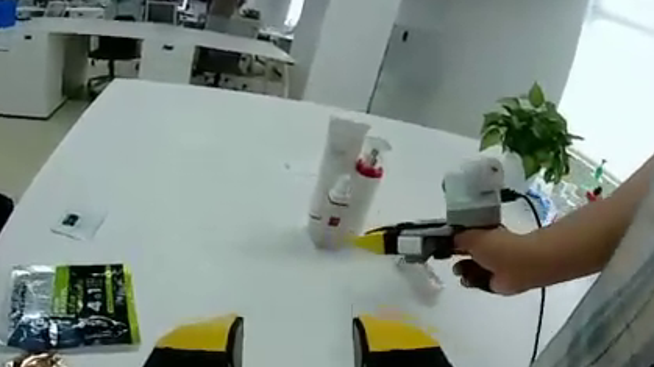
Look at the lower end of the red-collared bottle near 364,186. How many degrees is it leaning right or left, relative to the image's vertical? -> left by 15°
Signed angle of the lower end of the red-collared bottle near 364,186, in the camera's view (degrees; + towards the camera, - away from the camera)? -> -3
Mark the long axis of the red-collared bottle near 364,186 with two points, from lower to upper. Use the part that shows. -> 351,235 and 376,137
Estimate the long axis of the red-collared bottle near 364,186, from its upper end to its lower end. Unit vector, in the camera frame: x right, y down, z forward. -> (-0.25, 0.97, 0.07)
